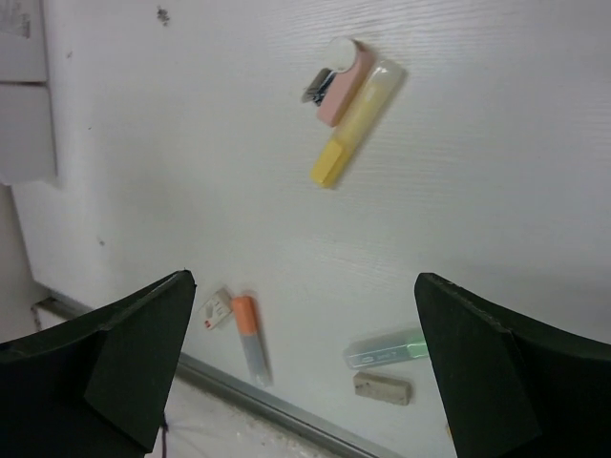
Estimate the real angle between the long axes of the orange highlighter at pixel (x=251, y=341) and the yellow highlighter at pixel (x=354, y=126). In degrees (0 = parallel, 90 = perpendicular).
43°

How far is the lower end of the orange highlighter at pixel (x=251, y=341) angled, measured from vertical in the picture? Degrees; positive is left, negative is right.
-14

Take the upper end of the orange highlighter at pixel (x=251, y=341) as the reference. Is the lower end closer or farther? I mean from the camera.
Farther

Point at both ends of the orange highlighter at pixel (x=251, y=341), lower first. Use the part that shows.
(x=262, y=387) and (x=239, y=296)

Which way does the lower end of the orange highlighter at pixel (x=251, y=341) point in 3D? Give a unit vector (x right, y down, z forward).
(0.18, 0.95, 0.24)

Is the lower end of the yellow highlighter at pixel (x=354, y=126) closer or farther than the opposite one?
Farther

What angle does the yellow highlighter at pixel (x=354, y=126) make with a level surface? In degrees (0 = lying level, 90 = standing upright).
3°

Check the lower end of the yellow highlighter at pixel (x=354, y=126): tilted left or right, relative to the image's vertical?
Left

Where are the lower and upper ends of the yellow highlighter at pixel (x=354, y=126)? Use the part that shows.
(x=318, y=184) and (x=394, y=62)

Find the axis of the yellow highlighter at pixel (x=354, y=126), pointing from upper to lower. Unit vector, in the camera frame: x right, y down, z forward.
(-0.48, 0.74, 0.48)

